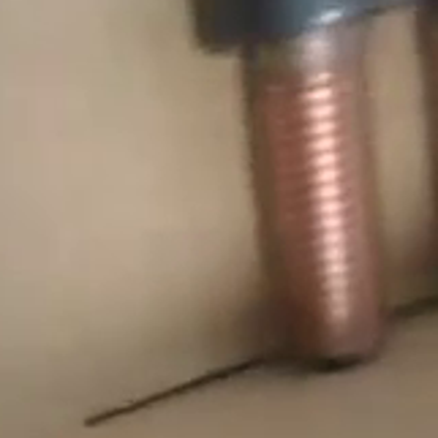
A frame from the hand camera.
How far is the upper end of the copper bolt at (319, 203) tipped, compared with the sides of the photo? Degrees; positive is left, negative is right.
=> 7
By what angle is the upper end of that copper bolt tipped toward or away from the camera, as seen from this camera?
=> 1° away
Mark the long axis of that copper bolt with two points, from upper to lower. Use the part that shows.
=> (298, 34) and (339, 366)
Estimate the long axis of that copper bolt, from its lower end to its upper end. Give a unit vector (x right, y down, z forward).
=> [-0.17, -0.99, 0.02]
